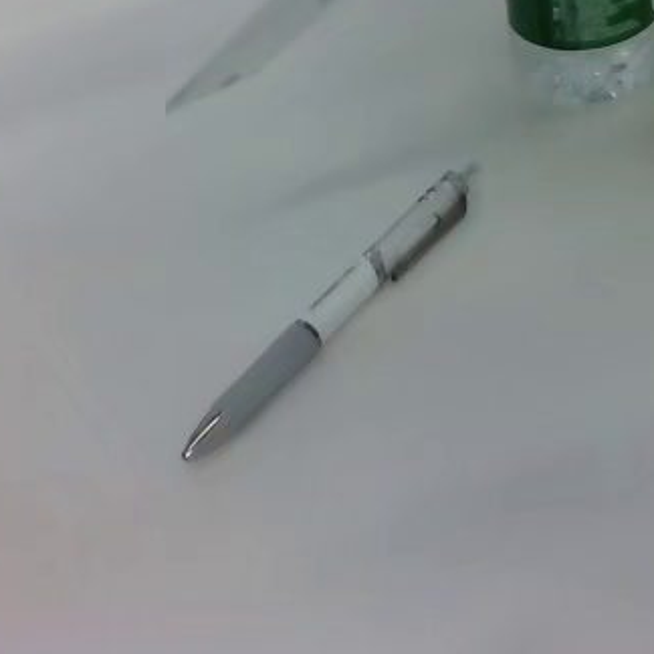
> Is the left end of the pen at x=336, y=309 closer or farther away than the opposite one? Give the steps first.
Ends: left x=182, y=456; right x=481, y=171
Axis, right to left (right, down, forward): [-0.66, 0.63, -0.41]
Result: Closer
